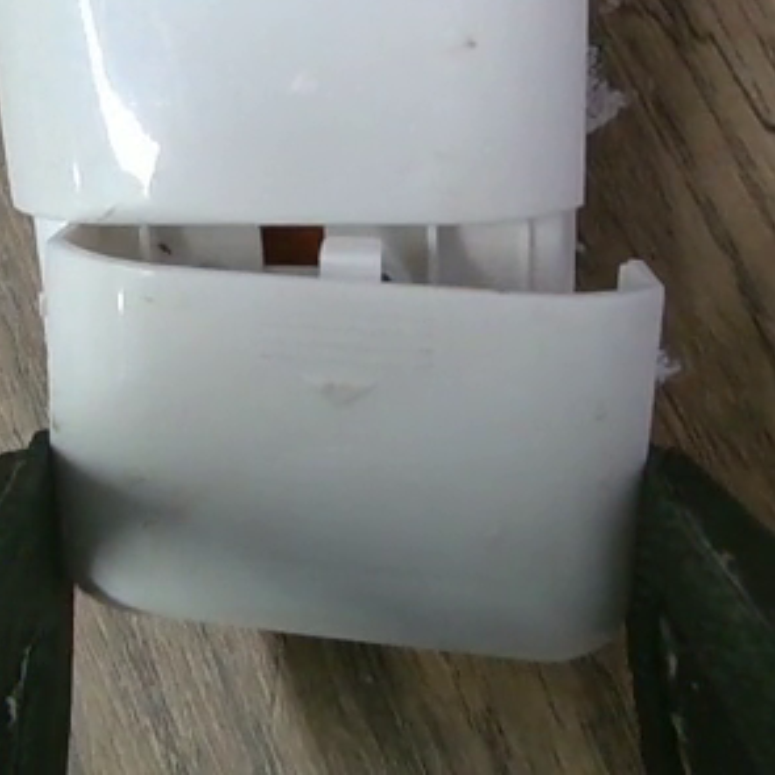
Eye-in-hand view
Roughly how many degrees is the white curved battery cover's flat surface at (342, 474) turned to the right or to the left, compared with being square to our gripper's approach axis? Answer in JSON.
{"direction": "left", "degrees": 5}
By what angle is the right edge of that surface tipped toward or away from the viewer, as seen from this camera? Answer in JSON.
{"direction": "toward", "degrees": 8}
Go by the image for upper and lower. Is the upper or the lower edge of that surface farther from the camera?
The lower edge.
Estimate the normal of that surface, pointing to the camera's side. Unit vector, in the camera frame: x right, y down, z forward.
(-0.08, 0.36, -0.93)
